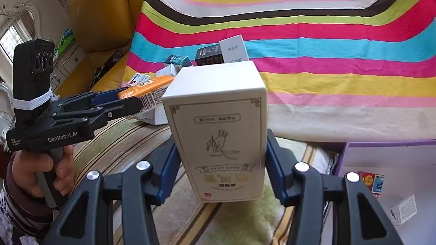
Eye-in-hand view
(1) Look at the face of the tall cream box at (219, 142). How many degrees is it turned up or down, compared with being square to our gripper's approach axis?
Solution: 5° down
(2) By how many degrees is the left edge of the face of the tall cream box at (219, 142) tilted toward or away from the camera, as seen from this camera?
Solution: 2° away
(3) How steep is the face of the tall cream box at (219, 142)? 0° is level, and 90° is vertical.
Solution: 65°
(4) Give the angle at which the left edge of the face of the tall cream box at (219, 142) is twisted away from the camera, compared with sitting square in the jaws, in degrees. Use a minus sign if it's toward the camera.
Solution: 0
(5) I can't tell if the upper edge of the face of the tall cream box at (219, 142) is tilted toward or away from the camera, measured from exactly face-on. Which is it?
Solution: Toward
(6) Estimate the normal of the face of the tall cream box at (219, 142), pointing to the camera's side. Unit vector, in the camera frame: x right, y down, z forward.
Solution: x=-0.03, y=0.53, z=-0.85
